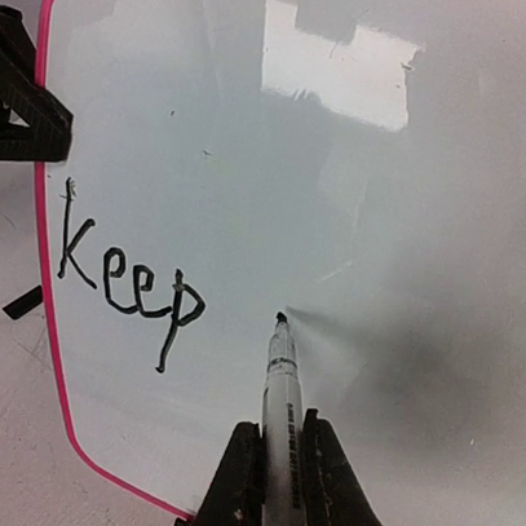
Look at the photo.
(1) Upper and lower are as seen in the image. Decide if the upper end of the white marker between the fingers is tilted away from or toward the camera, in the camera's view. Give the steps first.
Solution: Ends: upper (280, 313); lower (283, 525)
Axis, lower to upper (right, down, forward): x=0.03, y=-0.34, z=0.94
Result: Away from the camera
